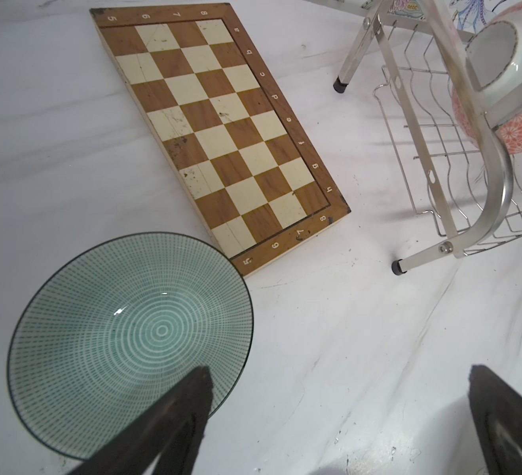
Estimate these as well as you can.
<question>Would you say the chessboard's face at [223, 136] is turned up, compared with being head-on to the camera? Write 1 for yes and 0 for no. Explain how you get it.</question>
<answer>Normal (right, down, forward): x=0.14, y=-0.27, z=-0.95
Result: 1</answer>
